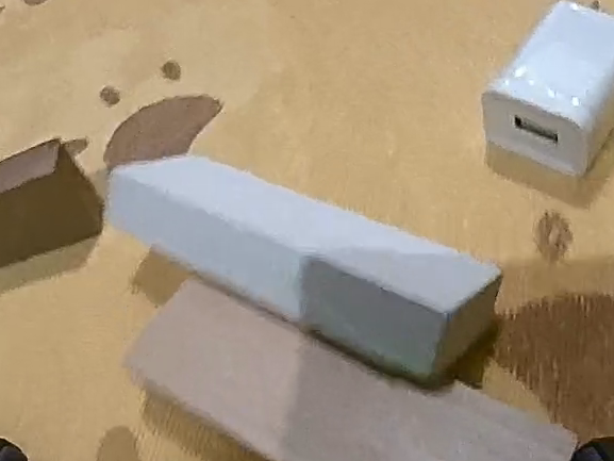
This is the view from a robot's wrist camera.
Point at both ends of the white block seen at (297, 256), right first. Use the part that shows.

(484, 340) and (111, 172)

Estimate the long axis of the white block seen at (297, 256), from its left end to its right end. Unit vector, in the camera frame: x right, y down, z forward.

[0.80, 0.34, -0.49]

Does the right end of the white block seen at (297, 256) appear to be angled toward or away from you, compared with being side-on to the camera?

toward

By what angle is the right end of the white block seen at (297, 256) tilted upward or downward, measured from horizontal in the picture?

24° down

